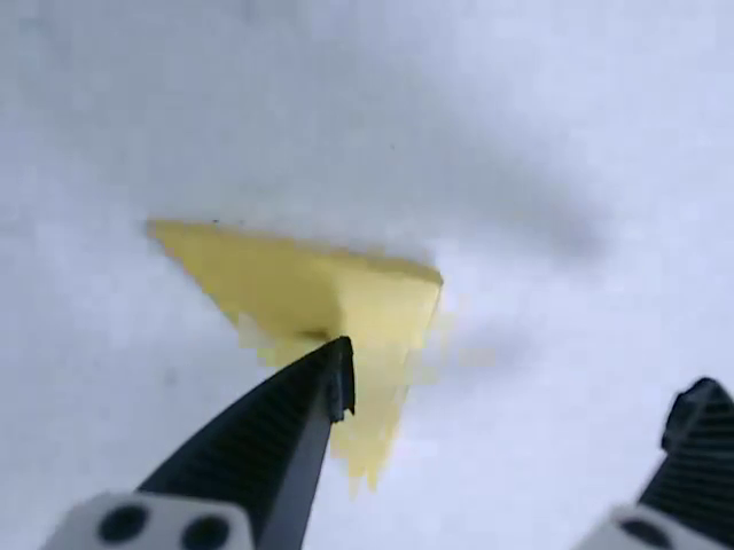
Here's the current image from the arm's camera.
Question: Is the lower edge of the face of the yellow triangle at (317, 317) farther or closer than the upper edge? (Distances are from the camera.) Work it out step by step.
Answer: Normal (right, down, forward): [0.04, 0.41, -0.91]
Result: farther

